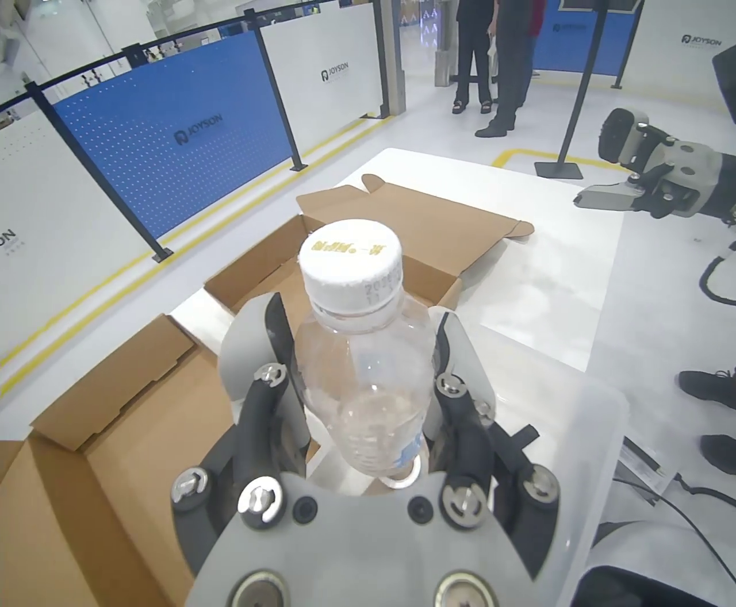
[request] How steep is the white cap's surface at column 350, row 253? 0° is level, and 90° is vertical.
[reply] 1°
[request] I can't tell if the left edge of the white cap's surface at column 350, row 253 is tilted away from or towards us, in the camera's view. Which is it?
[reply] Away
